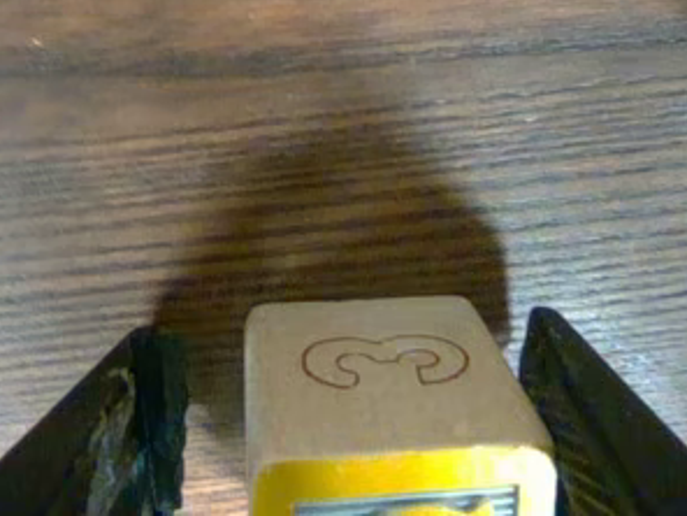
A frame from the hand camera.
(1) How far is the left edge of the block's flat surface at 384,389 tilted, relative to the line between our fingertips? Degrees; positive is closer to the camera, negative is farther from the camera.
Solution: -1
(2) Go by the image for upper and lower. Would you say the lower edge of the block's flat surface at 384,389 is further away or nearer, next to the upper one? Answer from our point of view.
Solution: Nearer.
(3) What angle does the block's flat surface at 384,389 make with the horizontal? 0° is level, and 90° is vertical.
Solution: 86 degrees.
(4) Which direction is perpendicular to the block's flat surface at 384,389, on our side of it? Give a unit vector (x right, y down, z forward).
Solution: x=0.00, y=-0.88, z=-0.48
